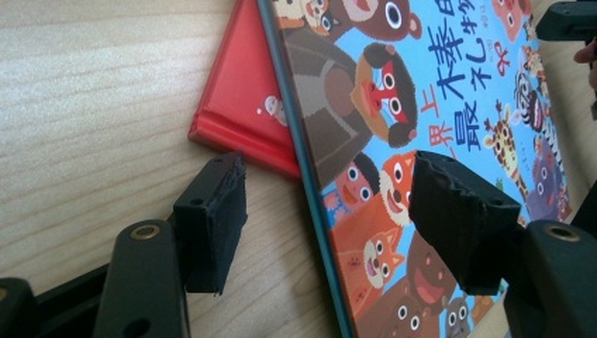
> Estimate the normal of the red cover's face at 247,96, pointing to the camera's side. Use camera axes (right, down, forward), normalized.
[0.55, -0.08, -0.83]
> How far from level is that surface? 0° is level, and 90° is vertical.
1 deg
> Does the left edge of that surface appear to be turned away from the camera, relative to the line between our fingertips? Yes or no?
no
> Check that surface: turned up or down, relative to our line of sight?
up
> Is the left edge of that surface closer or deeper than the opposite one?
closer
